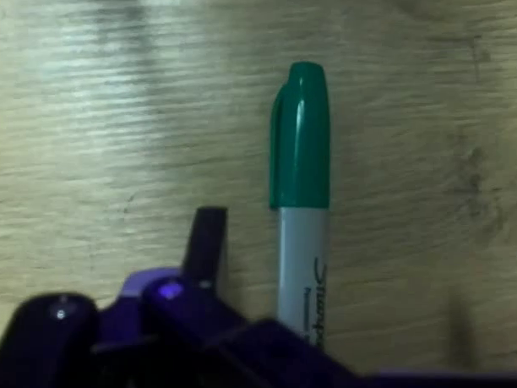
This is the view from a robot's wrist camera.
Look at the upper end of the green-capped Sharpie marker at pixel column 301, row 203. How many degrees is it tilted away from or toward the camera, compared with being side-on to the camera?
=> Away from the camera by 3 deg
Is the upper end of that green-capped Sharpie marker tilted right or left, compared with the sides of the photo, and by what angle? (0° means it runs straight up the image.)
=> Left by 2 deg
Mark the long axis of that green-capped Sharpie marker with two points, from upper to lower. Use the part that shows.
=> column 297, row 62 and column 304, row 346
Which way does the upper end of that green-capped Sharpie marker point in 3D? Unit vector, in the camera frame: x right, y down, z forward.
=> x=-0.02, y=-1.00, z=0.07
